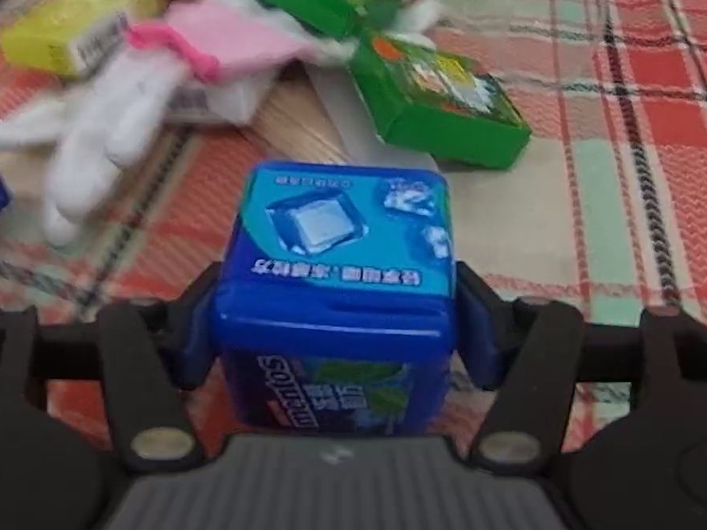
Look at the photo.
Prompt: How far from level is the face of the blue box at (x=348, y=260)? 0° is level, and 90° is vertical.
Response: 5 degrees

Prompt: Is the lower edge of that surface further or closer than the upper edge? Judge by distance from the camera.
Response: closer

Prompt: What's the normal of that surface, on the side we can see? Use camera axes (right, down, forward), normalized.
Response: [0.00, -0.63, -0.77]

